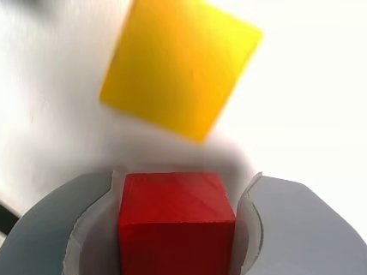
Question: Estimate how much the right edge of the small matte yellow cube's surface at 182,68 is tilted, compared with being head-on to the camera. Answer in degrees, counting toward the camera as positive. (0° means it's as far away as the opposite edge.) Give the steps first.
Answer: Normal (right, down, forward): [0.12, 0.36, -0.93]
Result: -7

